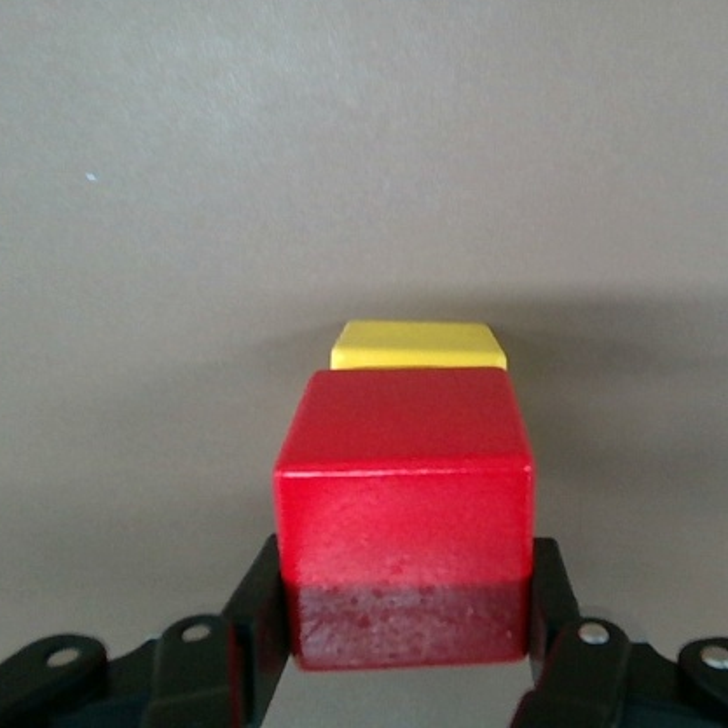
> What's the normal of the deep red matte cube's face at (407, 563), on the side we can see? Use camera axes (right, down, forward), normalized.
[-0.08, 0.29, -0.95]
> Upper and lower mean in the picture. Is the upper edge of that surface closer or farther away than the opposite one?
Closer.
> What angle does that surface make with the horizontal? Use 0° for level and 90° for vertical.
2 degrees.
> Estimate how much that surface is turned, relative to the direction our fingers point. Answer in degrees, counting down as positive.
8
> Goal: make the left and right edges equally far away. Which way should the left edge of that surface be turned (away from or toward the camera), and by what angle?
Turn it toward the camera by 1 degree.
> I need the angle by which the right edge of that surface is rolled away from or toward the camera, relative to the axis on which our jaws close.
Away by 3 degrees.
